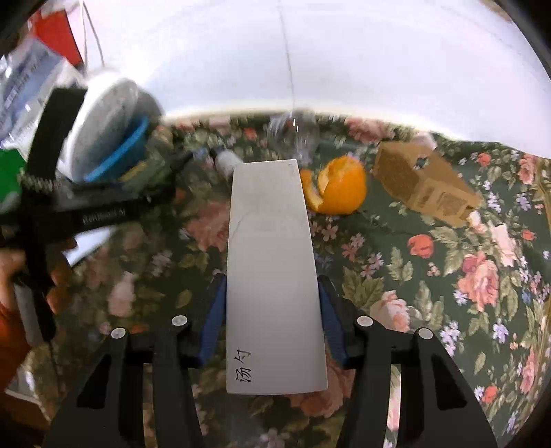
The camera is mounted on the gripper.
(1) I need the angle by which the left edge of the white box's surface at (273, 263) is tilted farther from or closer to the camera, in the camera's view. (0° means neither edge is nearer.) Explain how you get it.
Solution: Normal (right, down, forward): (-0.05, -0.56, -0.82)
Result: farther from the camera by 4°
